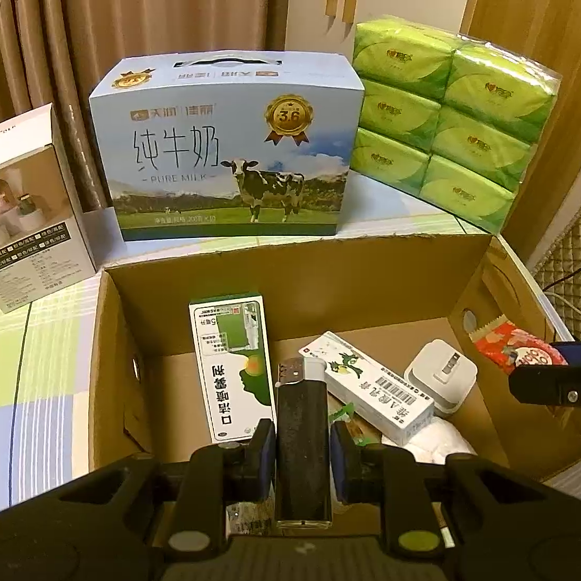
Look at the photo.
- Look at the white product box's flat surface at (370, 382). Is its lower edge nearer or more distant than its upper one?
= nearer
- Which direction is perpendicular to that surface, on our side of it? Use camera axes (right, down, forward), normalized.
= (-0.16, -0.81, -0.57)
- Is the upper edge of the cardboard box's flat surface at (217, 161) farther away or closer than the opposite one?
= closer
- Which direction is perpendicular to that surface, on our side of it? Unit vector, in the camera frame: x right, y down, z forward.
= (0.08, 0.75, -0.66)
